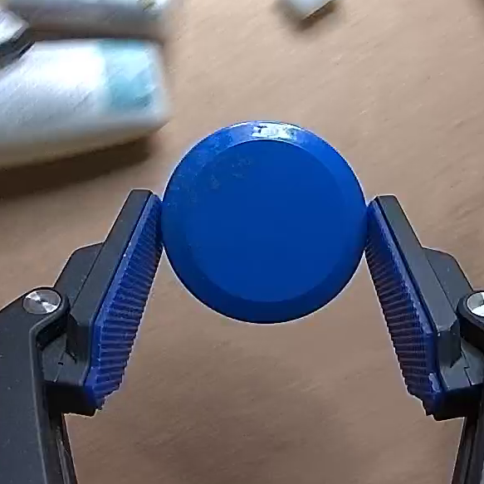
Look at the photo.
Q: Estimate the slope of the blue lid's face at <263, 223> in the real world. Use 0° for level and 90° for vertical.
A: 12°
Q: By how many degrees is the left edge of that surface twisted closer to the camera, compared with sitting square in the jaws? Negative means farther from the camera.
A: 4
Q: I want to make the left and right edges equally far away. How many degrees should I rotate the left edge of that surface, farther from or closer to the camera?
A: Turn it farther from the camera by 5°
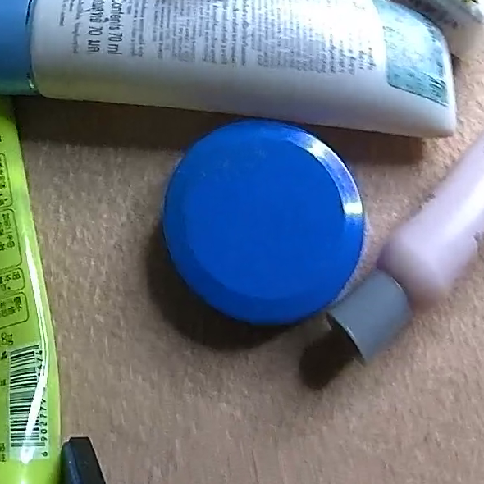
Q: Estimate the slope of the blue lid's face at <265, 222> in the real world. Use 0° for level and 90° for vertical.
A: 2°
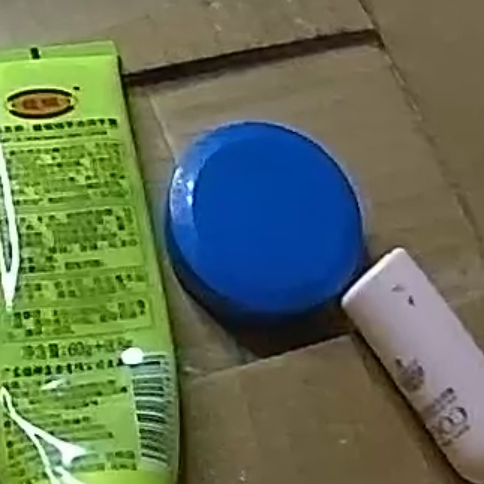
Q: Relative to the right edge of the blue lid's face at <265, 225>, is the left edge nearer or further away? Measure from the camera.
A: Nearer
